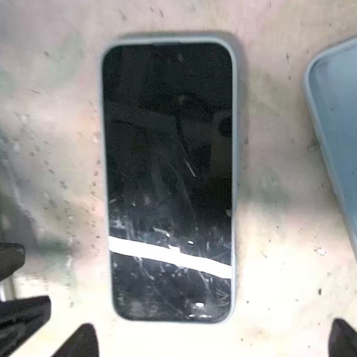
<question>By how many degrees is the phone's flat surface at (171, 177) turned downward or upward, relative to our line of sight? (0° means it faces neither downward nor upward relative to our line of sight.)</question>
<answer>down by 11 deg</answer>
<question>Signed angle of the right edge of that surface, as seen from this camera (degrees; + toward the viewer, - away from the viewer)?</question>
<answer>10</answer>
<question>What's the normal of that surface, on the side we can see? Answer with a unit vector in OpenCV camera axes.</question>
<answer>[-0.15, 0.20, -0.97]</answer>
